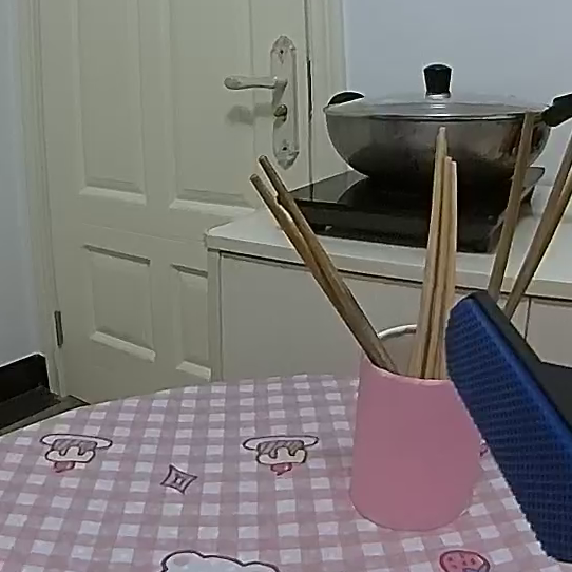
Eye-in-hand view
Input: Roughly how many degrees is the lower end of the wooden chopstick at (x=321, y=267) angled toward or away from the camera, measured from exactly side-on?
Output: 22° away from the camera.
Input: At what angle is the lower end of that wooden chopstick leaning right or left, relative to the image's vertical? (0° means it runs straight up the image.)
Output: 33° right.
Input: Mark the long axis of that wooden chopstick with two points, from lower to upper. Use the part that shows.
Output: (x=388, y=371) and (x=253, y=162)
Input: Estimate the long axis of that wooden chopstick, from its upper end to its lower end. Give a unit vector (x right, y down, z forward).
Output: (0.52, 0.78, 0.35)
